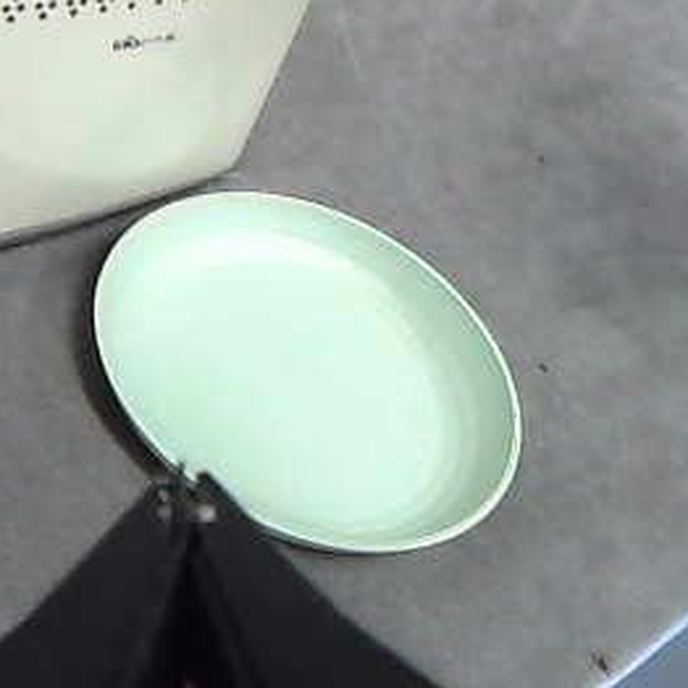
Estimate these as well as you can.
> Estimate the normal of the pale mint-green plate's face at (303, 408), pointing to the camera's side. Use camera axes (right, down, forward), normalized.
[0.38, -0.62, -0.69]
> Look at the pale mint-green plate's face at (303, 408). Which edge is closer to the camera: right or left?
the left edge
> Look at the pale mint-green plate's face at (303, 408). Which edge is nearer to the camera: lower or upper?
the lower edge
